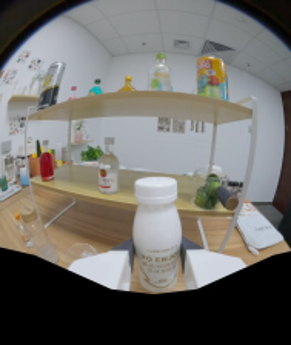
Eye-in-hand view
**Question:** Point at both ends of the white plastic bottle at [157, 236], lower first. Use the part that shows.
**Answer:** [158, 292] and [155, 177]

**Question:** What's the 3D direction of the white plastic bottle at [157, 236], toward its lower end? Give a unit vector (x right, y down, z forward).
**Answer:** x=0.04, y=1.00, z=0.08

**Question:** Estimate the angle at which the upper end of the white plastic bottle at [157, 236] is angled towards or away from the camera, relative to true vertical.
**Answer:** away from the camera by 10 degrees

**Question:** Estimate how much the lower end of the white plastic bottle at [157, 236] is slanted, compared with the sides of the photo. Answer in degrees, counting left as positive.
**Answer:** -2

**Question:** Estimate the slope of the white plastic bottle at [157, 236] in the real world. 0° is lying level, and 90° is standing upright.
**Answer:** 77 degrees

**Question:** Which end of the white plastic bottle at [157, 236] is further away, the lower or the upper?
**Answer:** the lower end

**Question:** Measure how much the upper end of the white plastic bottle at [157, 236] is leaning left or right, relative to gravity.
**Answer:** left by 8 degrees

